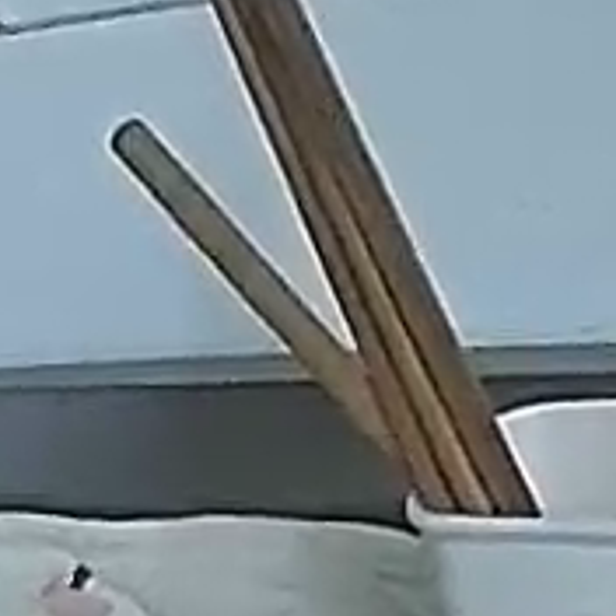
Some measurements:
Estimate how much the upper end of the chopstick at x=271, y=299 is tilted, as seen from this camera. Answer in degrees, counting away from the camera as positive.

-14

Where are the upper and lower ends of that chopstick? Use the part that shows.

x=119, y=122 and x=425, y=475

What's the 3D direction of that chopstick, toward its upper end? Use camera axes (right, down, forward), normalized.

(-0.64, -0.73, -0.25)

